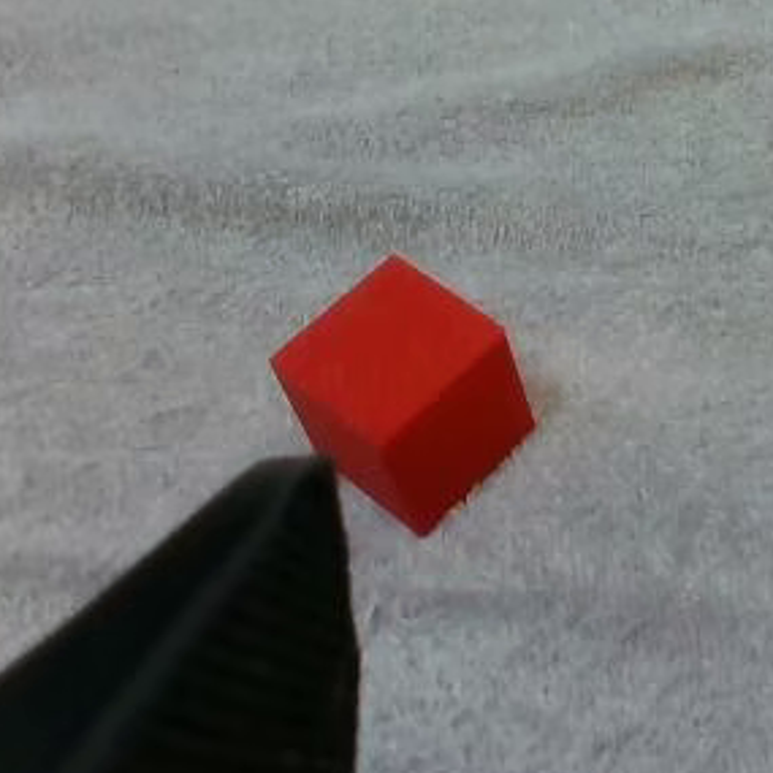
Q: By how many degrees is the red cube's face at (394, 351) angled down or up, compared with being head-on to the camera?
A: 38 degrees up
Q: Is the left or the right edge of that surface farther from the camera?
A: left
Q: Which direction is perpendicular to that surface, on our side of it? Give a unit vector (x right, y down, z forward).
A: (-0.22, -0.58, -0.78)
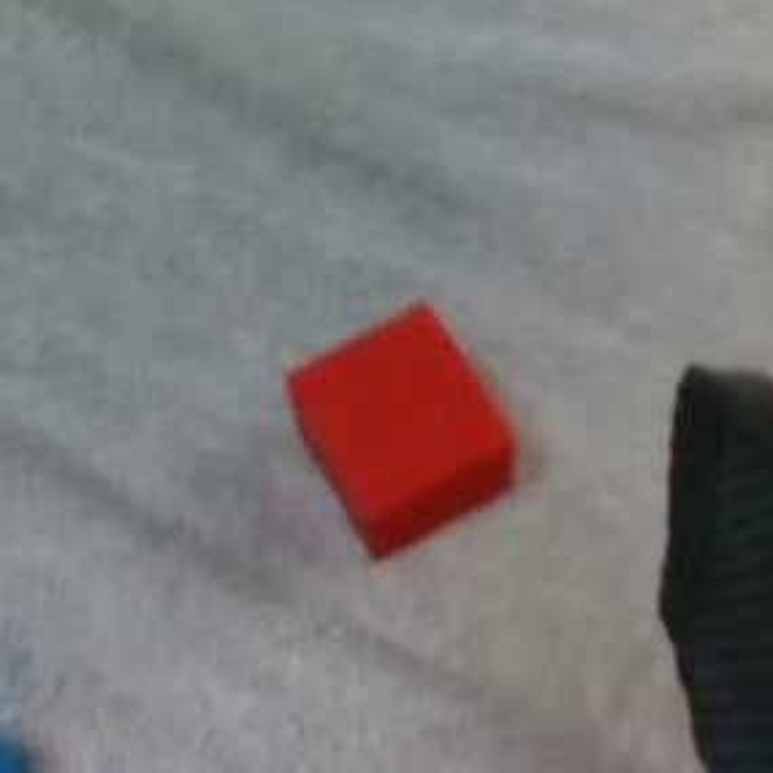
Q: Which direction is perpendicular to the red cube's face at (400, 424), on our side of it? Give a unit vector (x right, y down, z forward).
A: (-0.01, -0.32, -0.95)
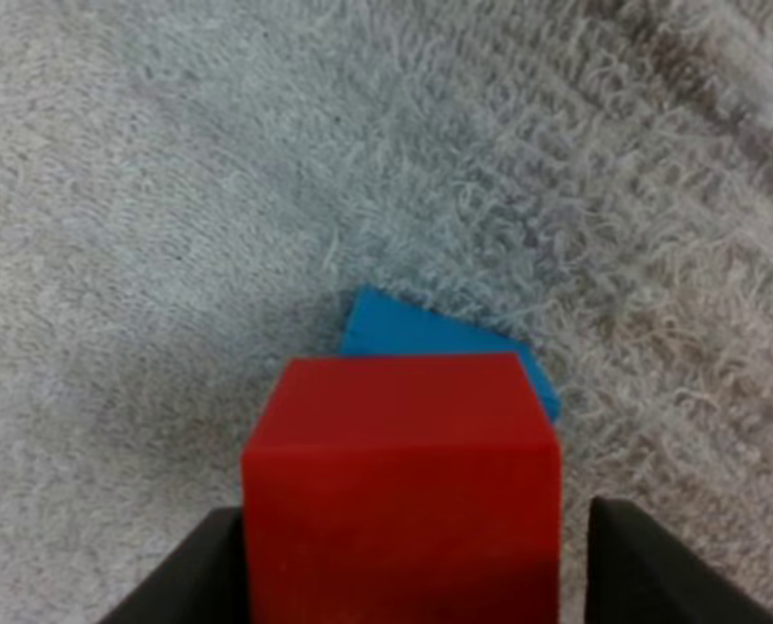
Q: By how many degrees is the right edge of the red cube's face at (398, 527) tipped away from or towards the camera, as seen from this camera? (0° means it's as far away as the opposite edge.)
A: 0 degrees
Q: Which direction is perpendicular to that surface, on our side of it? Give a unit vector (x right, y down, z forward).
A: (-0.02, 0.12, -0.99)
